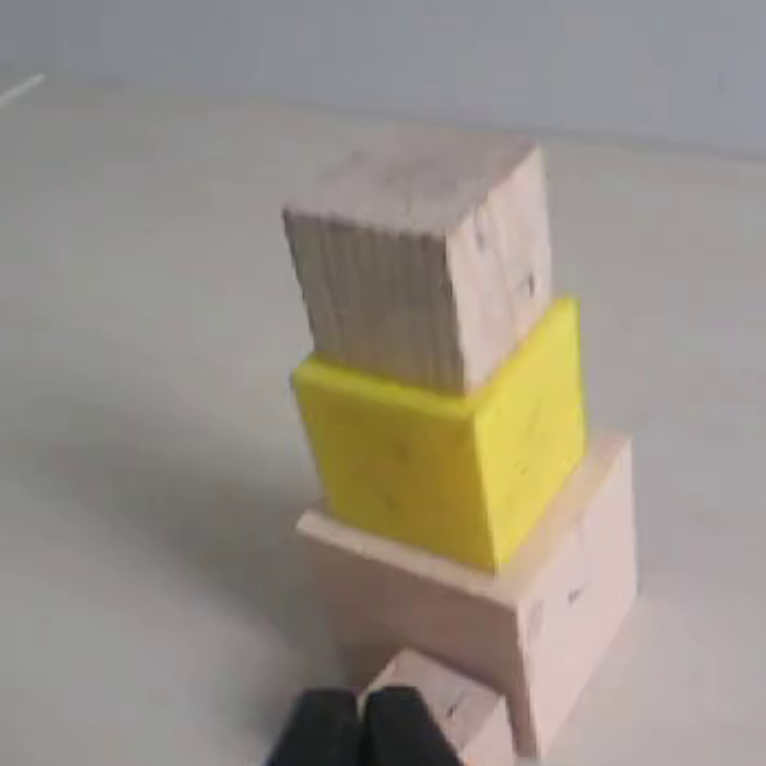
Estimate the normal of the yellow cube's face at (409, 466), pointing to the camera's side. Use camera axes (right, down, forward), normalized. (-0.55, 0.56, -0.63)
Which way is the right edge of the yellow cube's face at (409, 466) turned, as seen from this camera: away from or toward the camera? toward the camera
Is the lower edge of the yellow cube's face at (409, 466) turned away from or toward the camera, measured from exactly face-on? away from the camera
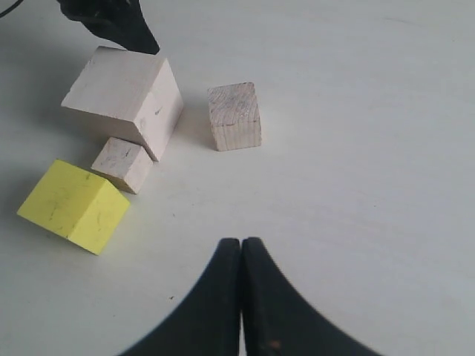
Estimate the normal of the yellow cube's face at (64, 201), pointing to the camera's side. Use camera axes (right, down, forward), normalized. (-0.11, -0.42, -0.90)
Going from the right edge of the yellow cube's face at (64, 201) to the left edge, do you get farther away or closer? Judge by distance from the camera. farther away
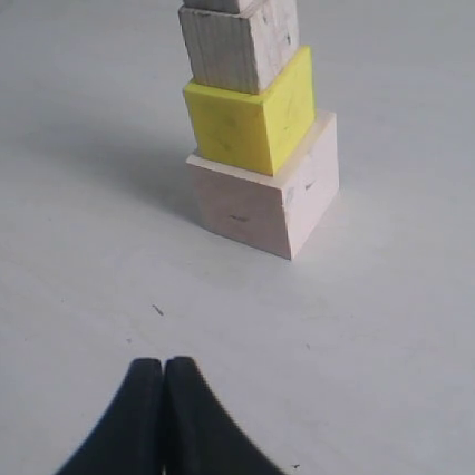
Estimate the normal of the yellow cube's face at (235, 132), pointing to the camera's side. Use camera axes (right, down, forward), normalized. (-0.50, 0.70, -0.51)
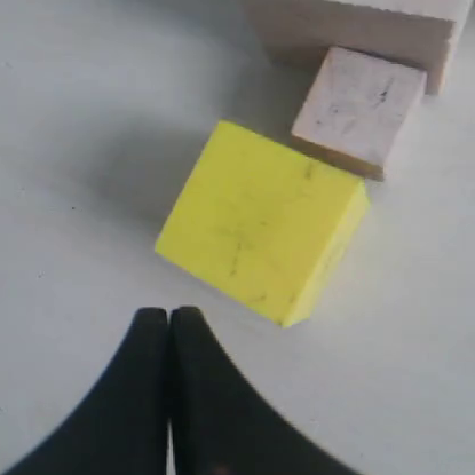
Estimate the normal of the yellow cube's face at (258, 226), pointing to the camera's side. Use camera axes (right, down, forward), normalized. (-0.26, -0.06, -0.96)
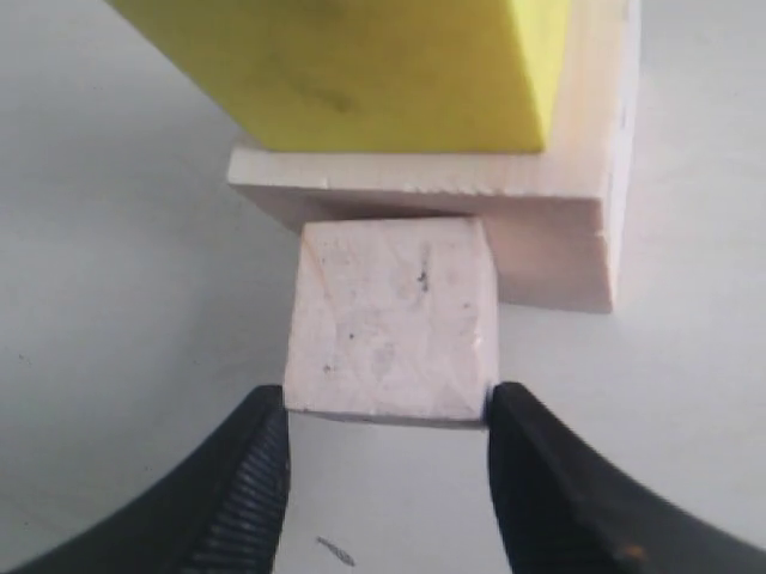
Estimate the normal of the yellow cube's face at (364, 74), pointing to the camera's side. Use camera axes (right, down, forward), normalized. (-0.20, 0.94, -0.27)
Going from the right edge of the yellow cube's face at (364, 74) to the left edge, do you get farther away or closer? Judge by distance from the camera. farther away
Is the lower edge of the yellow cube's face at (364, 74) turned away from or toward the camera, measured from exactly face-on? away from the camera
